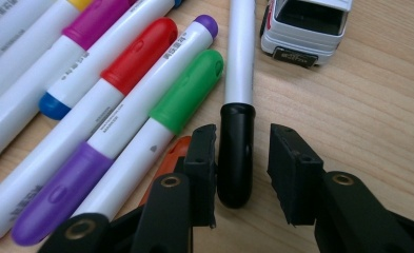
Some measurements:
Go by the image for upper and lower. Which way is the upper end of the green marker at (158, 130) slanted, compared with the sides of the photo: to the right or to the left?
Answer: right
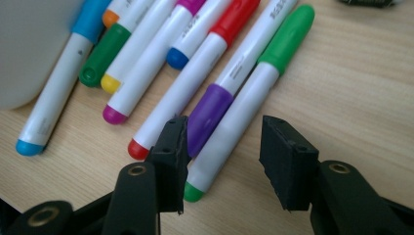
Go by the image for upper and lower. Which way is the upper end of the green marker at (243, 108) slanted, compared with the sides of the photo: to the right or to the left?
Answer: right
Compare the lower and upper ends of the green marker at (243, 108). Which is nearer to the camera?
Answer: lower
